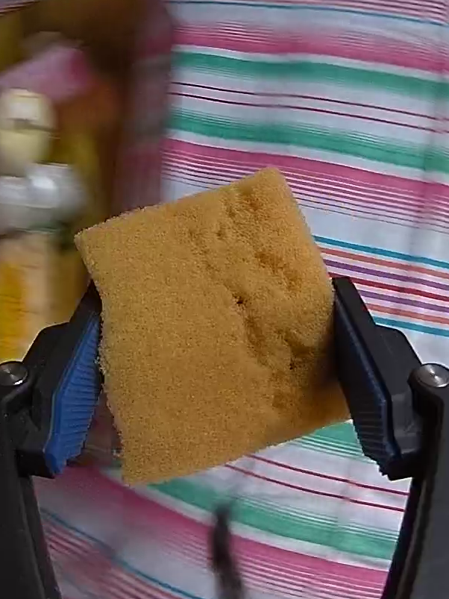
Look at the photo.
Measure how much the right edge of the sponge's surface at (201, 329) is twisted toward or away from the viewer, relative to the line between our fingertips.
4° away
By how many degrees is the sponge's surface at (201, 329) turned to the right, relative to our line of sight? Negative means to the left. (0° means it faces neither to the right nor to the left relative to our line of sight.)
2
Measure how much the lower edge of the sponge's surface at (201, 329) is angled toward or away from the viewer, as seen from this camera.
6° toward
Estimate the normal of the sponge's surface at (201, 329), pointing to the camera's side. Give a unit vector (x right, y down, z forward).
(0.09, -0.17, -0.98)
